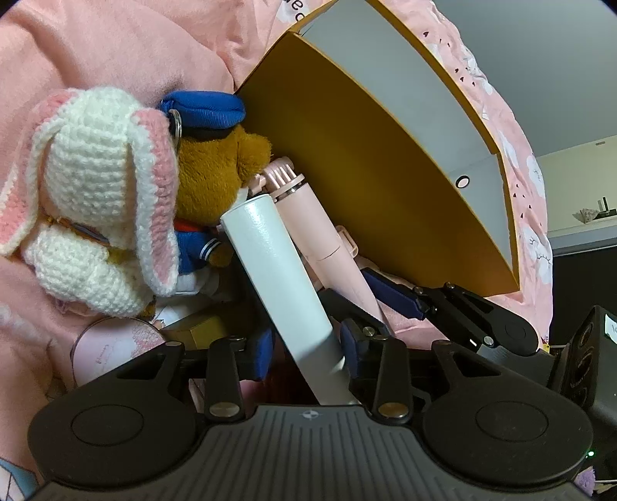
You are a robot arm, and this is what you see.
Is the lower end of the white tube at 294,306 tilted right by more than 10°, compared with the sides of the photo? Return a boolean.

true

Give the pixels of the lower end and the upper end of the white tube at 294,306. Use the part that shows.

345,408 and 246,201

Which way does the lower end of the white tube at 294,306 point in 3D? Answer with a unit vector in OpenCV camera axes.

[0.42, 0.91, 0.01]

